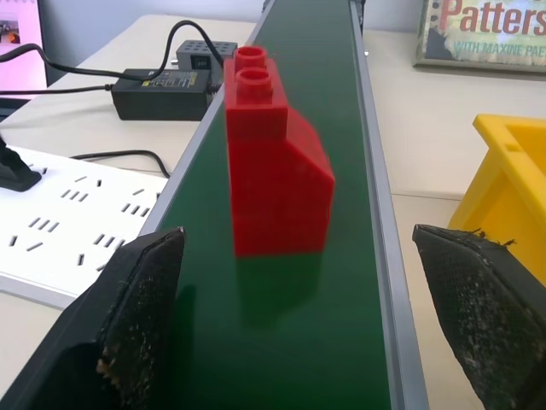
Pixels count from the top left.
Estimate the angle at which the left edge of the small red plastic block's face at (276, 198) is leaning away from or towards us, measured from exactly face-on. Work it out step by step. Normal (right, down, forward): [0.06, 0.61, -0.79]
Result: Towards by 5°.
